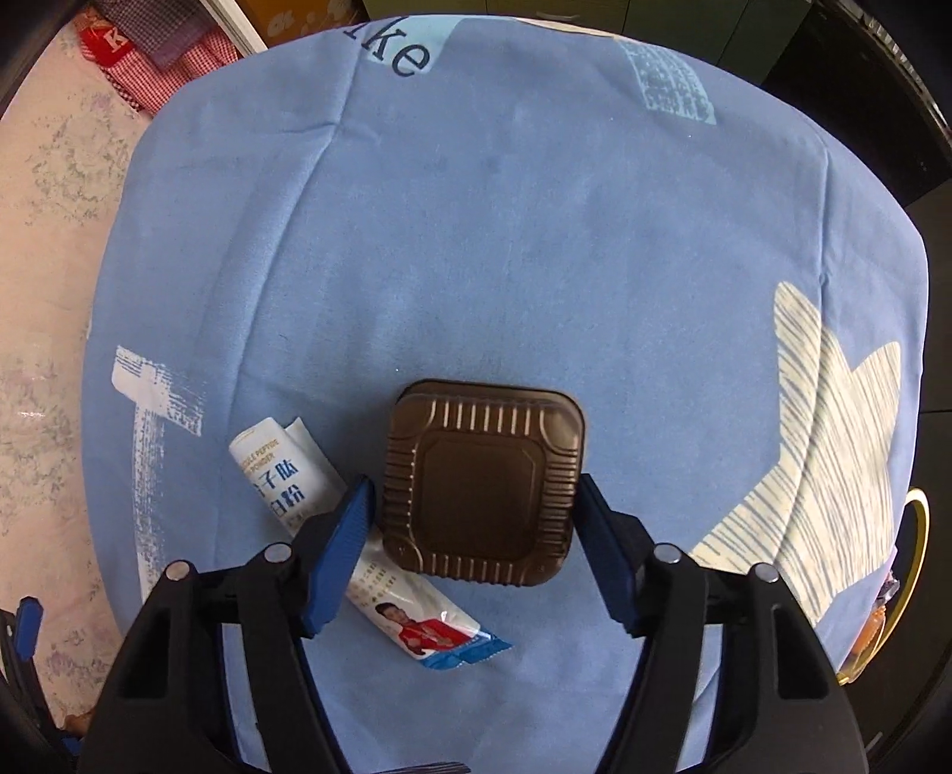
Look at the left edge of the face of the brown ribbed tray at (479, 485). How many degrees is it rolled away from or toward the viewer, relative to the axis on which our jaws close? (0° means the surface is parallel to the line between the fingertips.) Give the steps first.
Normal (right, down, forward): [-0.07, -0.03, -1.00]
Line between the fingertips: [1.00, 0.00, 0.01]
Result: 5° away
